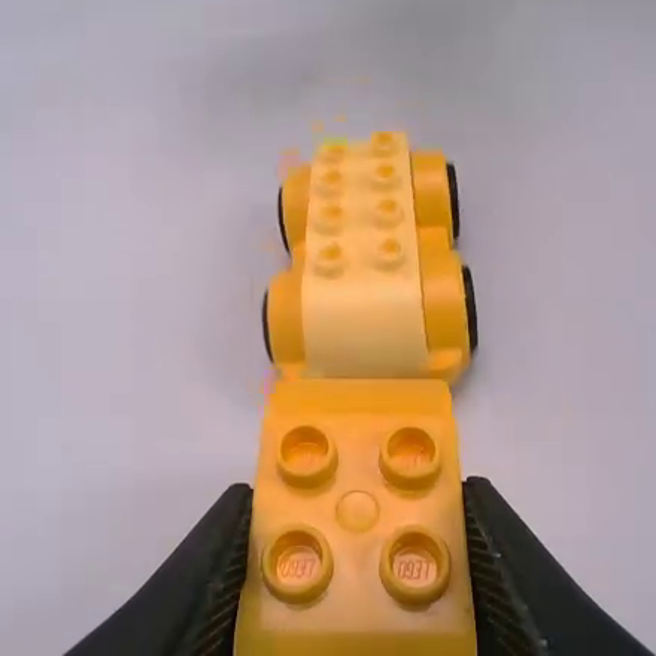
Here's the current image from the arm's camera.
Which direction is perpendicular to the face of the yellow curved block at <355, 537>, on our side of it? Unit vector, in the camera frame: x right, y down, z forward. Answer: [-0.06, -0.60, -0.80]
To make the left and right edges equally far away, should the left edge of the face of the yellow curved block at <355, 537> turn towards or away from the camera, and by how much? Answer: Turn it towards the camera by 1°
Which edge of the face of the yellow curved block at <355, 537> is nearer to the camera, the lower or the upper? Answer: The lower edge
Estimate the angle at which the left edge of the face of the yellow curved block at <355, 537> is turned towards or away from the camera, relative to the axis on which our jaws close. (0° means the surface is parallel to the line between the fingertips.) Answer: Away from the camera by 1°
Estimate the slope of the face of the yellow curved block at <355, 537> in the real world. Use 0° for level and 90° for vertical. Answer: 7°
